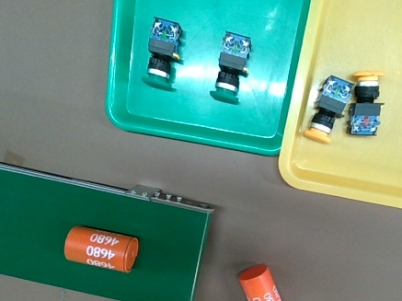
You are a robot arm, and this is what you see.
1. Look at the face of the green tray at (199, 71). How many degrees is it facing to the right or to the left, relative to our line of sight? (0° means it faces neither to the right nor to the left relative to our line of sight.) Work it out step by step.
Normal (right, down, forward): (-0.13, 0.07, -0.99)
Result: Left by 8°.
